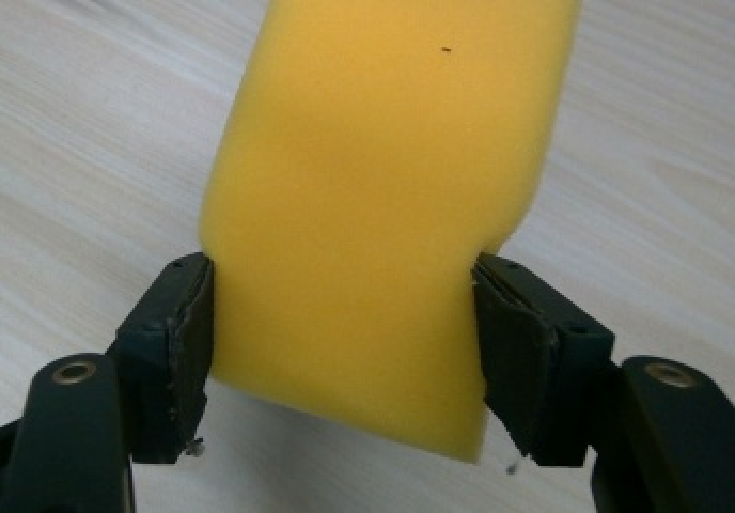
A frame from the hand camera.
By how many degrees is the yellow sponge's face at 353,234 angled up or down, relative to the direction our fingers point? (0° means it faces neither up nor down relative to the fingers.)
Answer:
20 deg up
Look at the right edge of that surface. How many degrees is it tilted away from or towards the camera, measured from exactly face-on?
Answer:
2 deg away from the camera
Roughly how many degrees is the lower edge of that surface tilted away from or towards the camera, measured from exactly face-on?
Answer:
4 deg towards the camera
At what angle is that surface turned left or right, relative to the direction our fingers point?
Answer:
5 deg left
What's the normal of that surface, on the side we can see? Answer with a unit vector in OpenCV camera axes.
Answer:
[0.07, -0.03, -1.00]
